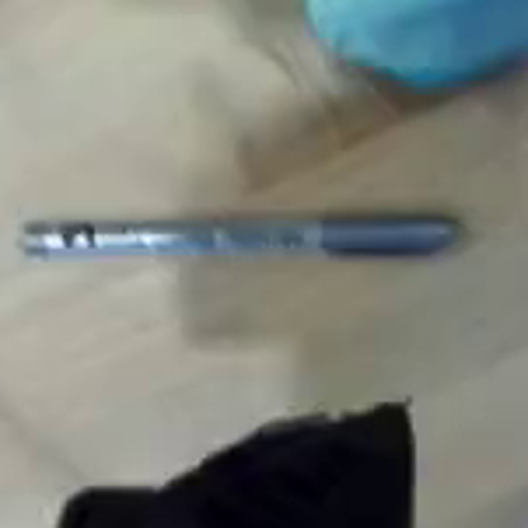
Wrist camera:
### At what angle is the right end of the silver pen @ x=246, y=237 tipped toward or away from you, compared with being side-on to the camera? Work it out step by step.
Ends: right x=459, y=235; left x=22, y=239
Axis, left to right (right, down, forward): [1.00, -0.01, -0.08]
Result: Toward by 5°.

